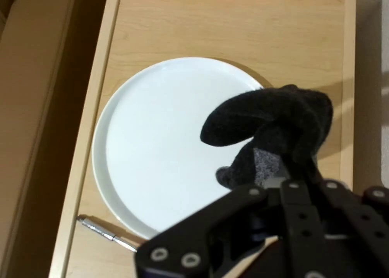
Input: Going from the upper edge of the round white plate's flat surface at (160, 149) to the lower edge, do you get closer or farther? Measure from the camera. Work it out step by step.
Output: Normal (right, down, forward): x=-0.12, y=-0.18, z=-0.98
Result: closer
